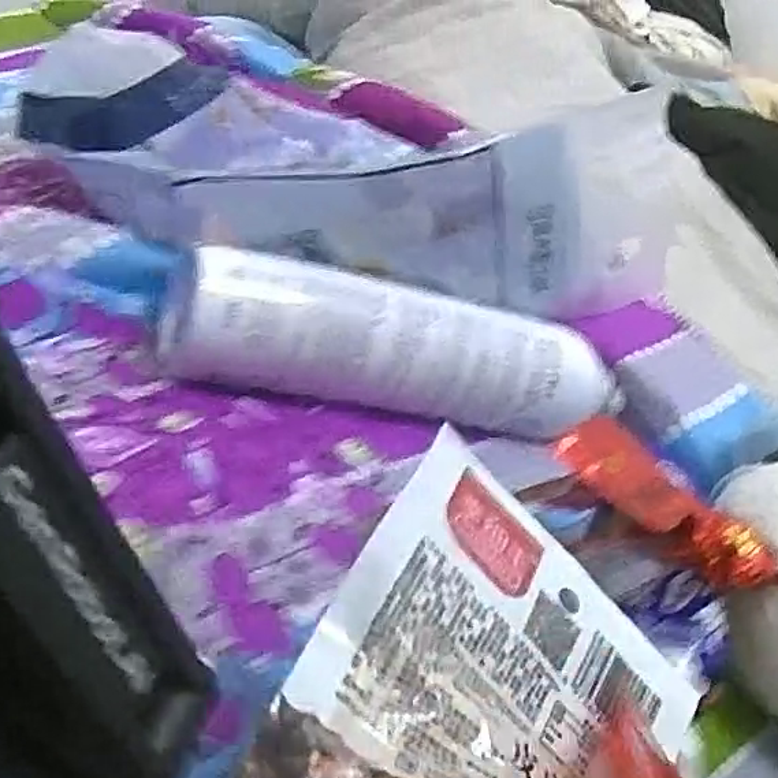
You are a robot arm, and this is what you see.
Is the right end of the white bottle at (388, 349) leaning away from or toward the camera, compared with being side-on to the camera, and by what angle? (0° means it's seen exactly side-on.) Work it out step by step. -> Ends: right (612, 406); left (162, 309)
Axis, left to right (right, down, forward): [0.87, 0.19, 0.45]
Result: 27 degrees away.
